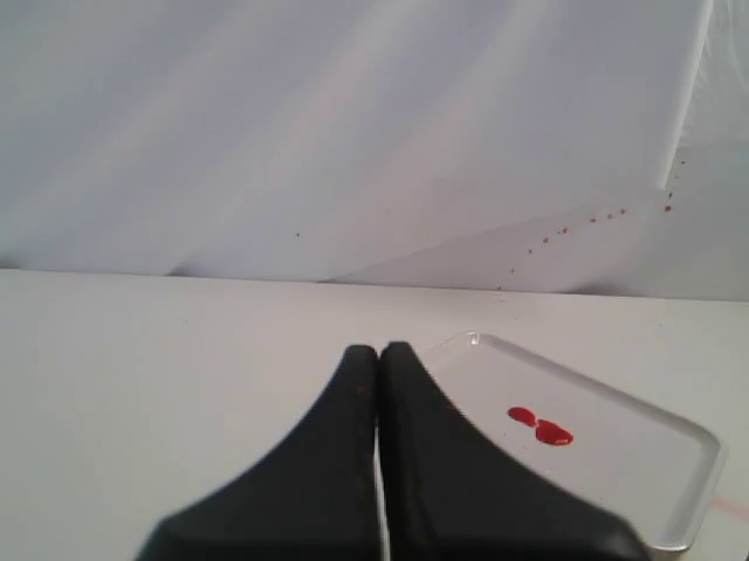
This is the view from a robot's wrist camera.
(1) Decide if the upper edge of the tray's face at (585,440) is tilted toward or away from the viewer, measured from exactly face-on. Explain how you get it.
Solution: Normal (right, down, forward): x=0.12, y=-0.91, z=-0.39
Result: Away from the viewer
